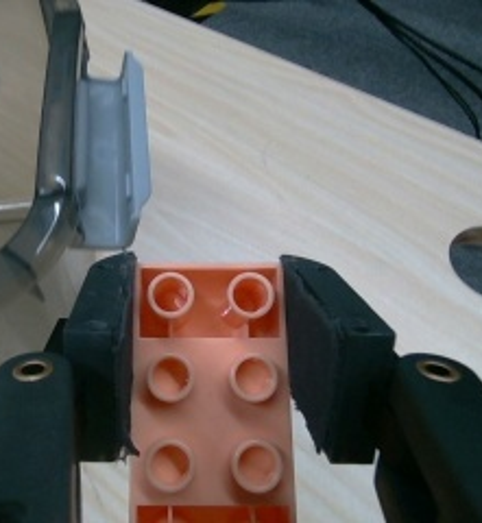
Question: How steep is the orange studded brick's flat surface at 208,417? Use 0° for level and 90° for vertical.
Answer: 14°

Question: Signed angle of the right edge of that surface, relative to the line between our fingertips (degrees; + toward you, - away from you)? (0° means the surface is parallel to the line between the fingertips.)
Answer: 2

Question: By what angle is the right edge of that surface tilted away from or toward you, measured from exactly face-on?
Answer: 3° away from me

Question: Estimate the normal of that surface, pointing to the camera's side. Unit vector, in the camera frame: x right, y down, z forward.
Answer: [0.11, -0.32, -0.94]

